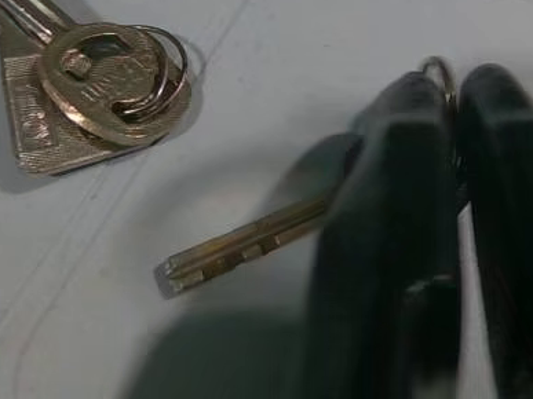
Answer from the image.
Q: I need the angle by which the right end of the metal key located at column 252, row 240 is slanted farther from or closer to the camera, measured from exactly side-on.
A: 4 degrees farther from the camera
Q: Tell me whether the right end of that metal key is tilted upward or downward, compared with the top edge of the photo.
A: upward
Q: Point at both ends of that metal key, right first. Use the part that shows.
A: column 336, row 200 and column 159, row 284
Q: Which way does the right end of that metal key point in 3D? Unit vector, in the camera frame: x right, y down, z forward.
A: x=0.91, y=-0.39, z=0.10
